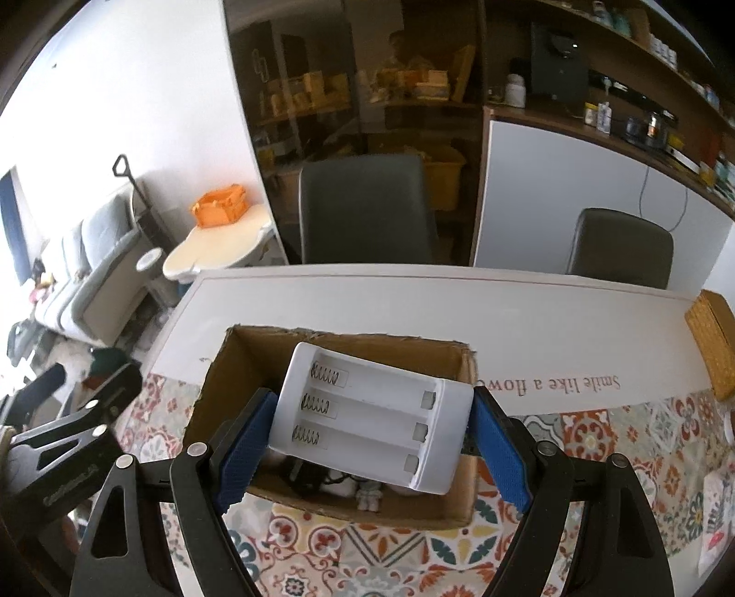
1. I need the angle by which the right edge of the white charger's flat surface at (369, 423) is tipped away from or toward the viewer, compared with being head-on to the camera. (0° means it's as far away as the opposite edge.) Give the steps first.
Normal (right, down, forward): x=0.00, y=-0.42, z=-0.91
Result: 0 deg
